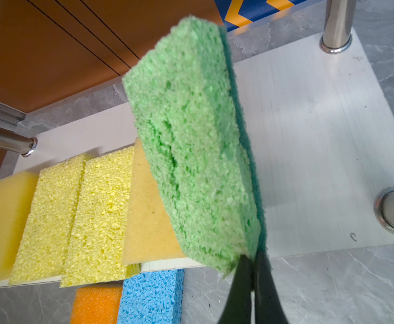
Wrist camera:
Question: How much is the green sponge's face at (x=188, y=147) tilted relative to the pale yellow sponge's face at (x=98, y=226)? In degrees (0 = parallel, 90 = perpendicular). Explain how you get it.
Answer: Normal (right, down, forward): x=-0.76, y=0.30, z=-0.58
Other normal: x=-0.53, y=-0.30, z=-0.79
Result: 39 degrees

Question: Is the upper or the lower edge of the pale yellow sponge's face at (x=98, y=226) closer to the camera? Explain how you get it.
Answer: Normal (right, down, forward): x=-0.53, y=-0.30, z=-0.79
Result: lower

